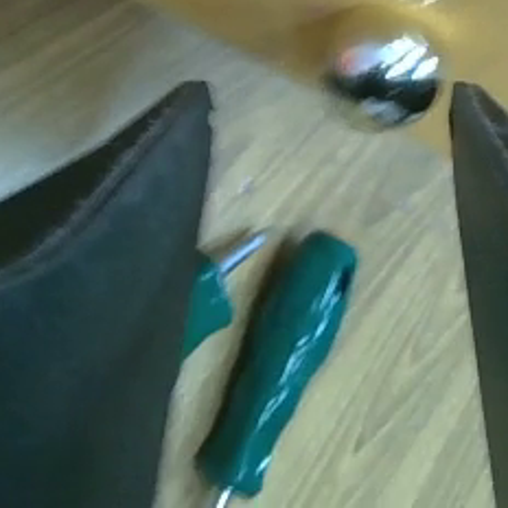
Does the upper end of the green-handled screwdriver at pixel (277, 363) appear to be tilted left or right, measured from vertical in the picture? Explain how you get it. Ends: upper (336, 237); lower (210, 505)
Result: right
